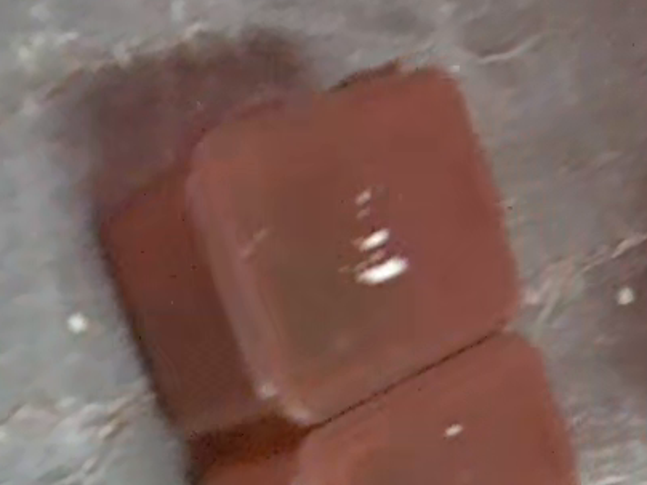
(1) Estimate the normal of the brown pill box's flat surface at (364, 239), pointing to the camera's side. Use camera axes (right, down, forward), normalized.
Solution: x=0.62, y=-0.28, z=-0.73
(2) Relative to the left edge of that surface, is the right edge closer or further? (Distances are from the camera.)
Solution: further
